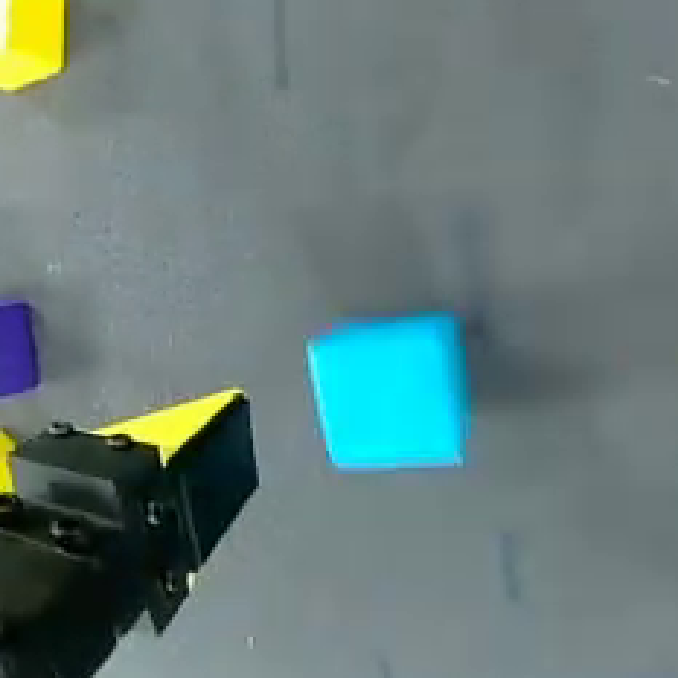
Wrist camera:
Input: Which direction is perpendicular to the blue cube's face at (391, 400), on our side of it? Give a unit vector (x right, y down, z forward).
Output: [-0.28, 0.22, -0.93]
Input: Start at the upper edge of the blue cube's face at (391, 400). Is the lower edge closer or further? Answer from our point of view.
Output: further
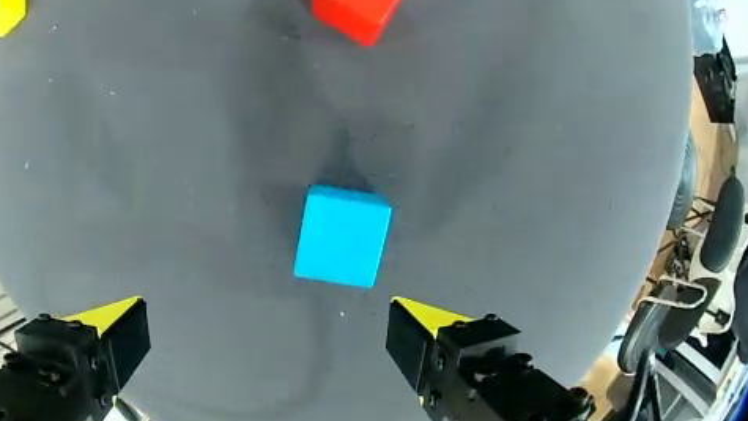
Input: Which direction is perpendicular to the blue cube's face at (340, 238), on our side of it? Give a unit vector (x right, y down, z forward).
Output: [0.13, 0.20, -0.97]
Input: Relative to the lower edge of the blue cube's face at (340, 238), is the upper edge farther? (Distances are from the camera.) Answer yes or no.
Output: no
